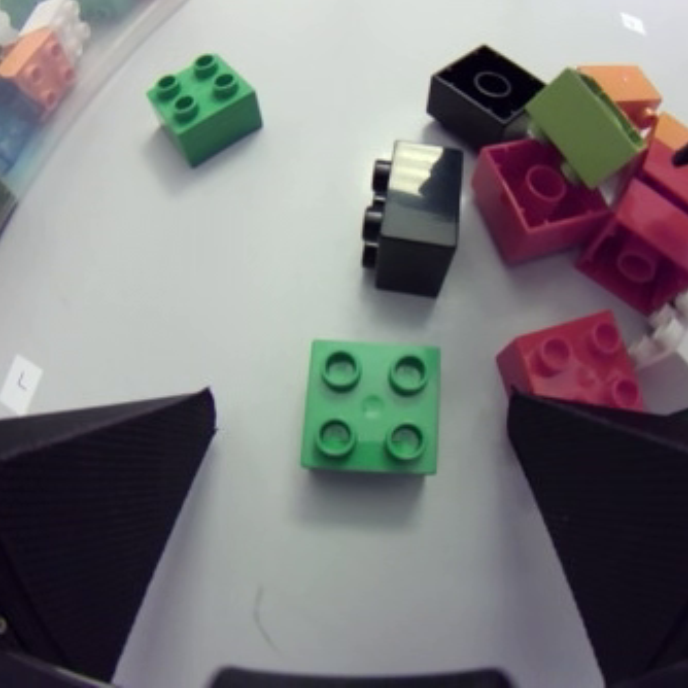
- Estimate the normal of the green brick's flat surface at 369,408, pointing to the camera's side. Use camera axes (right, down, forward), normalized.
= x=0.01, y=-0.27, z=-0.96
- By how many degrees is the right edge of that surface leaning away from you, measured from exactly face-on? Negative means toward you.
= 4
